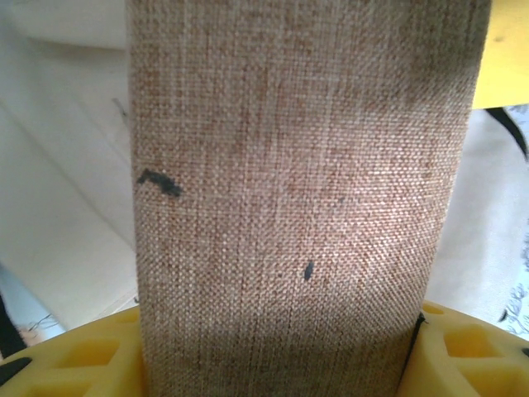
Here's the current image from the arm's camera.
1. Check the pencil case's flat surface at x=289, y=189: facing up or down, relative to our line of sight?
down
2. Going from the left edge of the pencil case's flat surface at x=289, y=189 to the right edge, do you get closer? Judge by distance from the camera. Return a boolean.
false
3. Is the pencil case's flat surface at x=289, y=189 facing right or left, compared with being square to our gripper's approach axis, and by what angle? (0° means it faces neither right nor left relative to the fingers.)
right by 7°
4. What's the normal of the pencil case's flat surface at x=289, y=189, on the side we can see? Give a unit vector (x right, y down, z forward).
[0.10, 0.23, -0.97]
